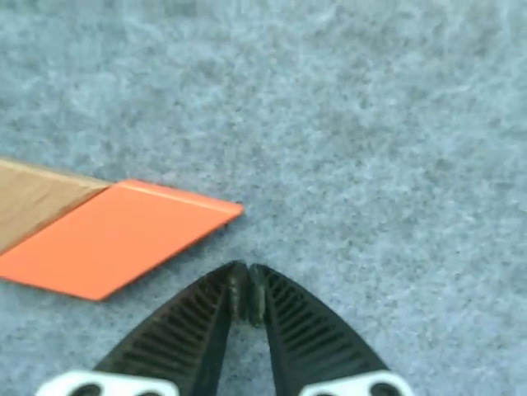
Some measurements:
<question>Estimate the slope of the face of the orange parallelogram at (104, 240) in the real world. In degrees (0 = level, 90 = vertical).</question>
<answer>1°</answer>
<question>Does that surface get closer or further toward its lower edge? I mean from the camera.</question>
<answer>Further</answer>
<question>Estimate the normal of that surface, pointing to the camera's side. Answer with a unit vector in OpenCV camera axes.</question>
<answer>x=0.02, y=0.18, z=-0.98</answer>
